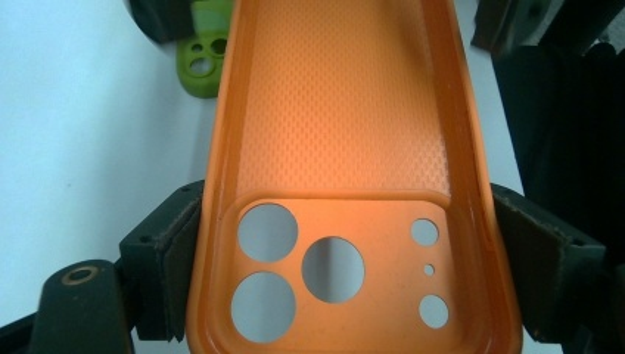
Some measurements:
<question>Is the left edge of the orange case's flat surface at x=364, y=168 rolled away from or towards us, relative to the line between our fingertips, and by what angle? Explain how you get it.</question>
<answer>Normal (right, down, forward): [0.01, -0.43, -0.90]
Line between the fingertips: [1.00, 0.01, 0.00]
Result: 0 deg.</answer>
